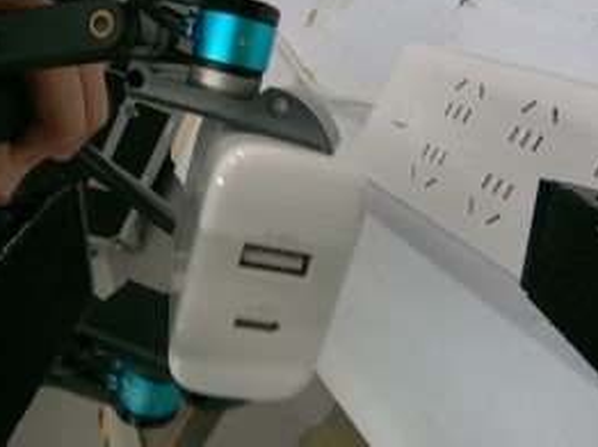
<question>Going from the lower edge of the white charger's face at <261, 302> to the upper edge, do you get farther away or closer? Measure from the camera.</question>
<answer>closer</answer>
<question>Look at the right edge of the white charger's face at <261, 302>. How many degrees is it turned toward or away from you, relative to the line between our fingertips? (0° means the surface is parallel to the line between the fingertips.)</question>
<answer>away from me by 4 degrees</answer>
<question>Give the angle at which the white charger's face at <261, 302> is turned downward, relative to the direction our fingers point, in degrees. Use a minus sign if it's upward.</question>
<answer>1</answer>
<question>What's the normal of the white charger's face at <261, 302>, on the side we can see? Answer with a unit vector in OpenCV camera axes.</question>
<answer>[0.16, 0.42, -0.89]</answer>
